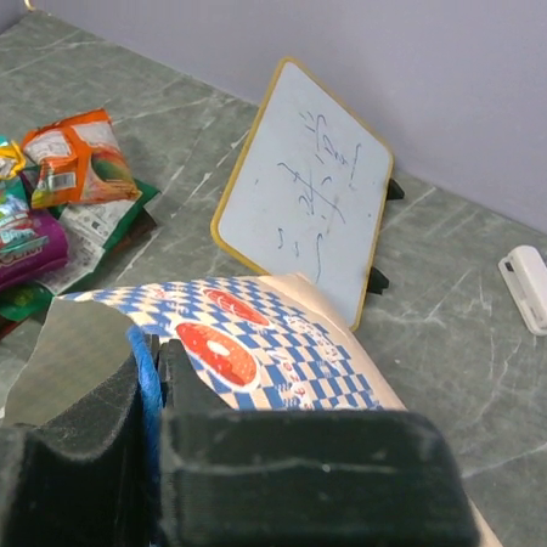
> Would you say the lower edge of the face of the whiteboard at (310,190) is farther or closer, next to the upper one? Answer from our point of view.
closer
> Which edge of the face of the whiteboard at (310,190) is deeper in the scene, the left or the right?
right
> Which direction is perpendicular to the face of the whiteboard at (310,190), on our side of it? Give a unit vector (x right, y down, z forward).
x=0.65, y=-0.26, z=-0.72
